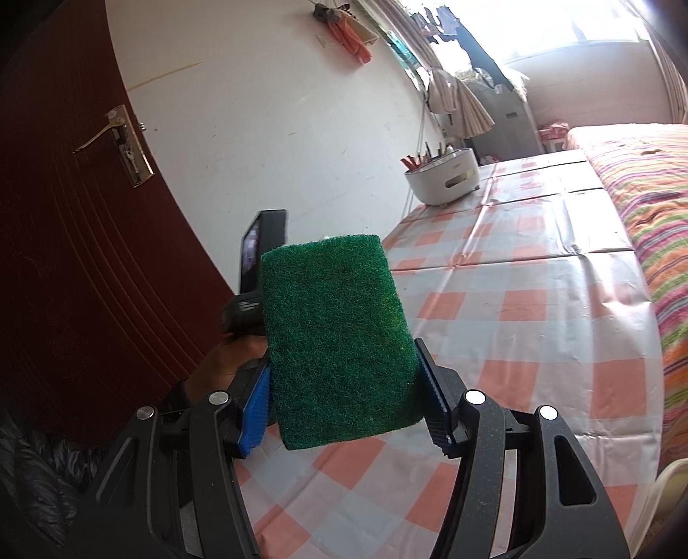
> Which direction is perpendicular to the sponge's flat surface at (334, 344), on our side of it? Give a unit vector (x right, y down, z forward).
[-0.01, -0.38, -0.92]
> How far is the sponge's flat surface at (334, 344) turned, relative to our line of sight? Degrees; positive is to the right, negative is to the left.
-2
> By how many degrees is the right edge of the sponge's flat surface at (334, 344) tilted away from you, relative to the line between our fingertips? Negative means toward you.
0
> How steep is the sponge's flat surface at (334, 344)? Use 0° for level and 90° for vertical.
50°.
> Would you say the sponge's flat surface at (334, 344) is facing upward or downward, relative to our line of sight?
Up.
